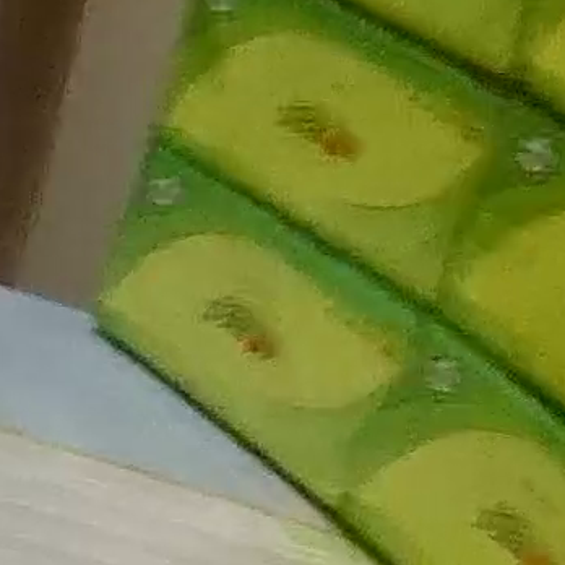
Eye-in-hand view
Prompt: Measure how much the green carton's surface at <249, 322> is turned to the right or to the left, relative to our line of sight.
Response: Left by 26°.

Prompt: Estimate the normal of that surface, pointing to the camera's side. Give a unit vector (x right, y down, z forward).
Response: x=-0.41, y=0.01, z=-0.91

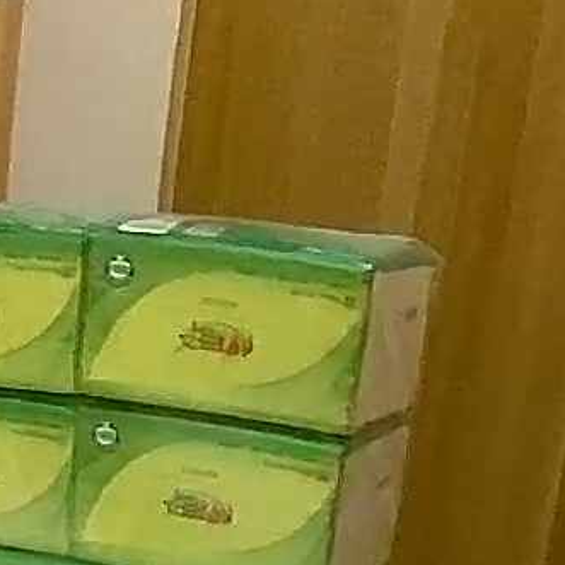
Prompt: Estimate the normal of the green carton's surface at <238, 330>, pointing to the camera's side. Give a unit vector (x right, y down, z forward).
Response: x=-0.37, y=0.03, z=-0.93

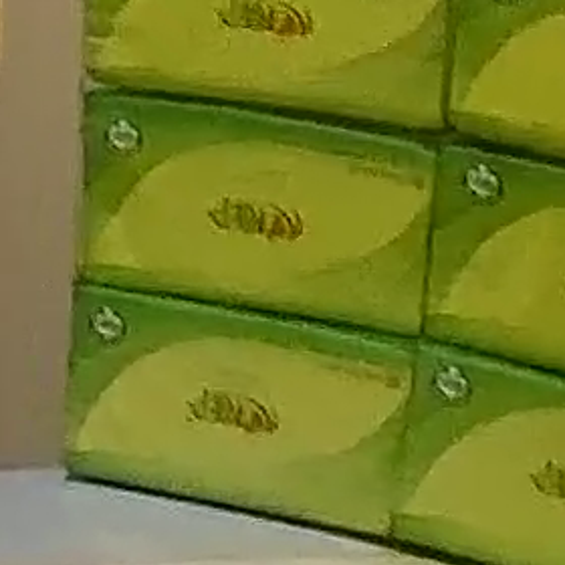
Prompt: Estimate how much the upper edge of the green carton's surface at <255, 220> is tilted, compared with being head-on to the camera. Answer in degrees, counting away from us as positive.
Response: -1

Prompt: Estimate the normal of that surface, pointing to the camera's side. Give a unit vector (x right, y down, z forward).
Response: x=-0.17, y=0.05, z=-0.98

